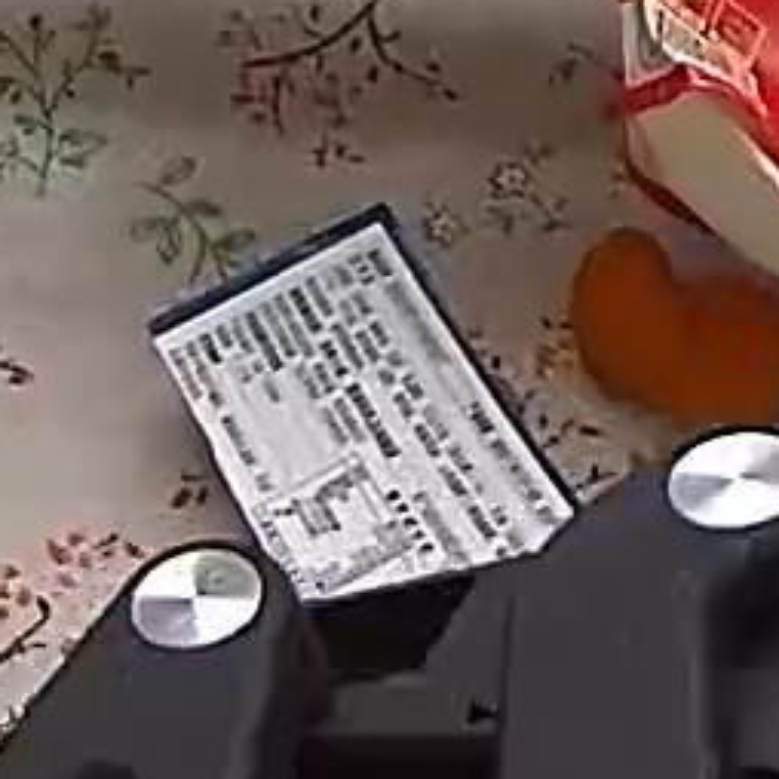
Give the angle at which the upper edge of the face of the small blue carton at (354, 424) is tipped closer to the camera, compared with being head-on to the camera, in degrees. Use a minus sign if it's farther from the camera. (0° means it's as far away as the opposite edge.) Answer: -30
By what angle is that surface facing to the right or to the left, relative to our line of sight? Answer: 16° to the left
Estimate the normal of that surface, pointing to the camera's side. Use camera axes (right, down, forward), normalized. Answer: [-0.22, -0.50, -0.84]
